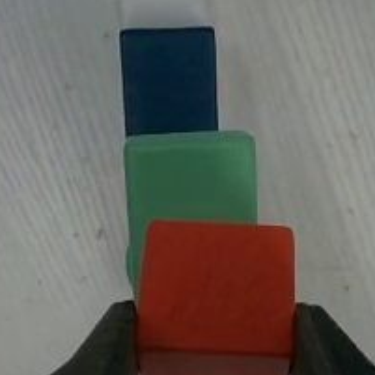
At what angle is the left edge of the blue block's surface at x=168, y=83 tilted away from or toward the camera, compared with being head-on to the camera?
2° away from the camera.
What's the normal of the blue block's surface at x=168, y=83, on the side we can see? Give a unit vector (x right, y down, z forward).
x=0.00, y=0.19, z=-0.98
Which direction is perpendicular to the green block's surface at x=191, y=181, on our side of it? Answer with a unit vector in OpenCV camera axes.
x=0.05, y=0.23, z=-0.97
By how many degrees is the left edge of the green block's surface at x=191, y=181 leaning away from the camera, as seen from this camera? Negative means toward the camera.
-3
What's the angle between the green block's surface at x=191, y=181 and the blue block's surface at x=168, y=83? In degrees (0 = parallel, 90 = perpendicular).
4°.
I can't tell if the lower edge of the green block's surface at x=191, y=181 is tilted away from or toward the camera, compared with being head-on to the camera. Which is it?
Away from the camera.
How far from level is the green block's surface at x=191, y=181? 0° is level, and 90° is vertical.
3°.
